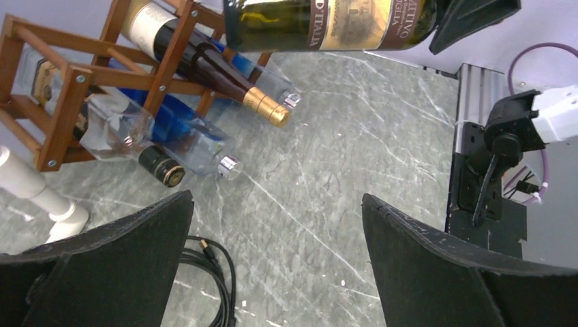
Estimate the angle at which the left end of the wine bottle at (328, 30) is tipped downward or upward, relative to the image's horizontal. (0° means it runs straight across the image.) 1 deg down
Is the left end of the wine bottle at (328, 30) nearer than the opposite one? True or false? true
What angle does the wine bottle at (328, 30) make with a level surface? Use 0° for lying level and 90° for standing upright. 1 deg
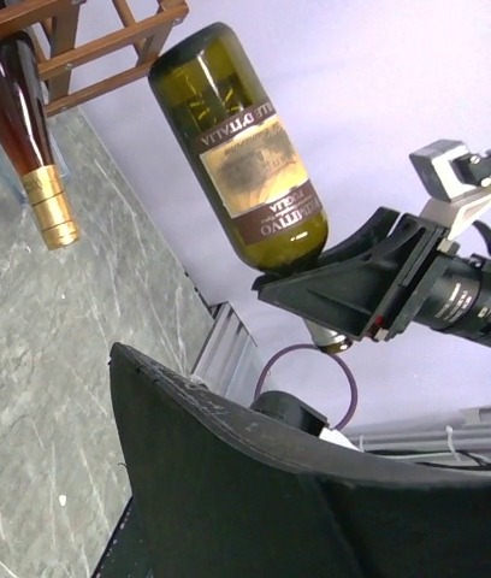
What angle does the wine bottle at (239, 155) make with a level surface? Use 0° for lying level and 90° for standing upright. 1 deg
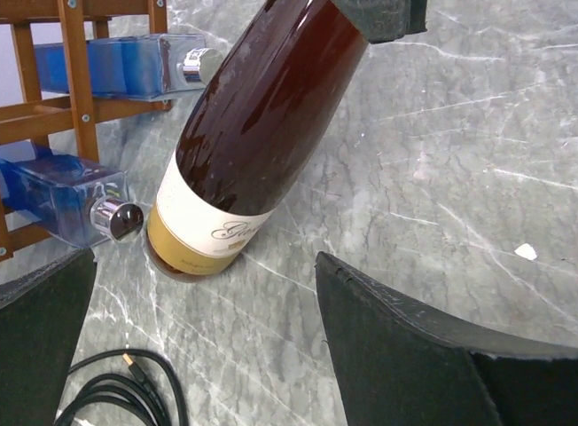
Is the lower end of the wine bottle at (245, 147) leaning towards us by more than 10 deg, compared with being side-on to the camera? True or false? false
